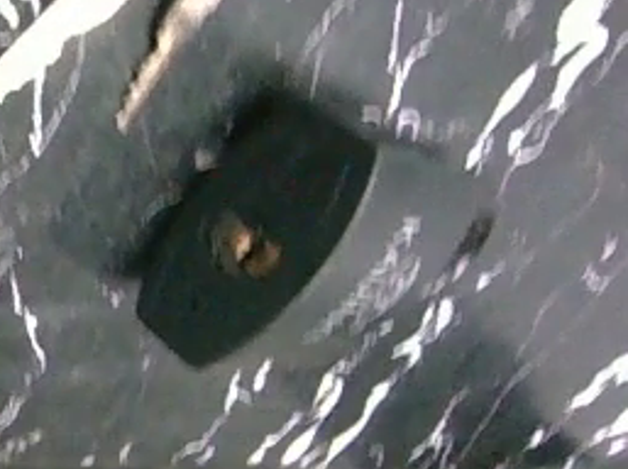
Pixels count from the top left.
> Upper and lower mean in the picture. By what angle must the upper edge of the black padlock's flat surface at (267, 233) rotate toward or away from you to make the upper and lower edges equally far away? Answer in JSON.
{"turn": "toward", "degrees": 2}
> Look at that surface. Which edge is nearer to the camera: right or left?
the right edge
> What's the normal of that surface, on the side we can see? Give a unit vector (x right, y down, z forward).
(-0.43, -0.03, -0.90)
